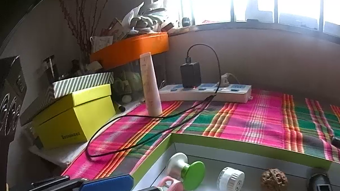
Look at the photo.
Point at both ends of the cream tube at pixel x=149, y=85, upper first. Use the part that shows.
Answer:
x=144, y=53 and x=156, y=117
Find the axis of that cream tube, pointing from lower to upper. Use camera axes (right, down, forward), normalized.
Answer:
(-0.18, -0.96, -0.22)
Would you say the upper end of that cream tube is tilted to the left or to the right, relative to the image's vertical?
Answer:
to the left
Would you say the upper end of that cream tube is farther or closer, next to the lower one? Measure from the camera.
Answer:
closer
